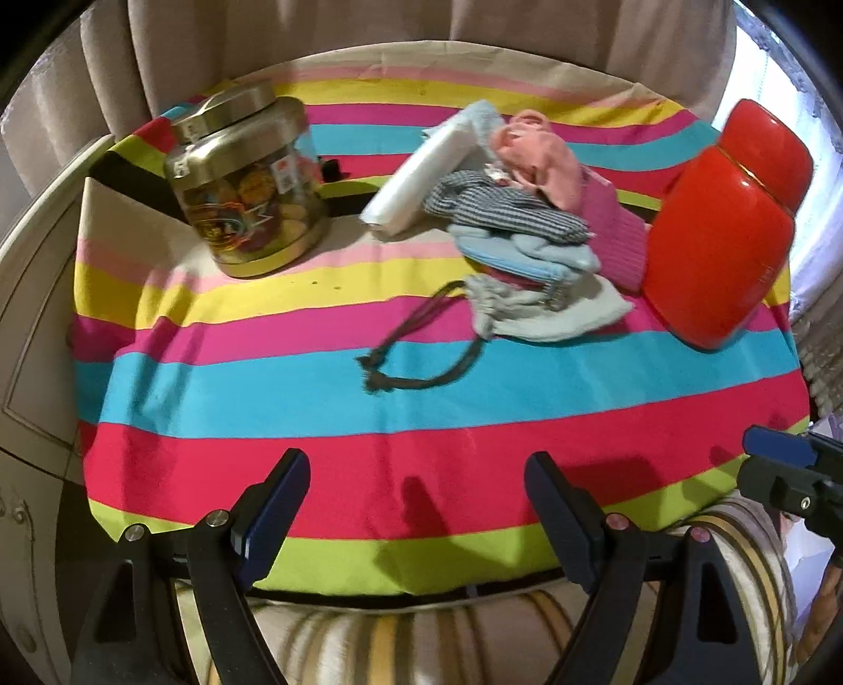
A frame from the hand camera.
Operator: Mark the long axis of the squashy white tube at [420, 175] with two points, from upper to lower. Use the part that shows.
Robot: [469, 122] and [374, 231]
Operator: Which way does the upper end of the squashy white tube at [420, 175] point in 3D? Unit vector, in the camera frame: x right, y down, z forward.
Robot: x=0.63, y=-0.74, z=-0.25
